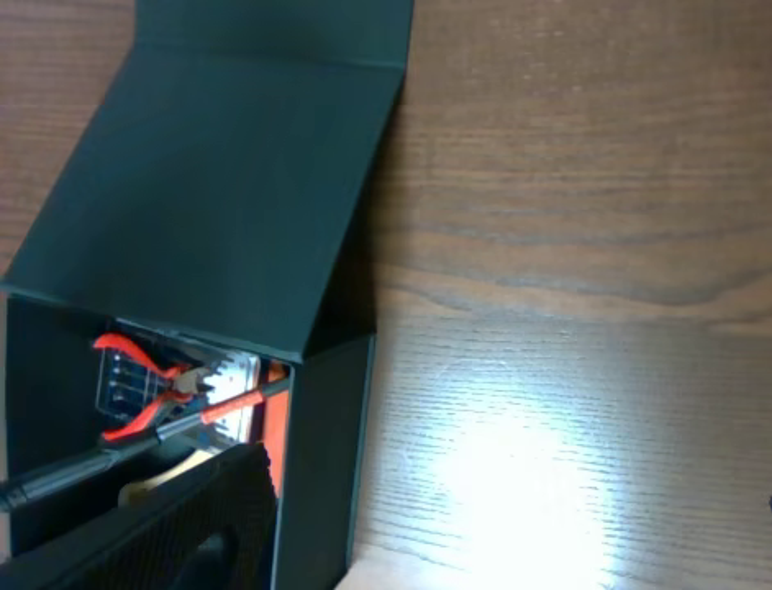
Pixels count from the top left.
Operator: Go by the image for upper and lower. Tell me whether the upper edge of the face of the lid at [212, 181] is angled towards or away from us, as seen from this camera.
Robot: Away from us
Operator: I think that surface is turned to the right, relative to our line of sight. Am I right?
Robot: No
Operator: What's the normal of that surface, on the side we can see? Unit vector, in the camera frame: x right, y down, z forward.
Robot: (-0.34, -0.31, -0.89)
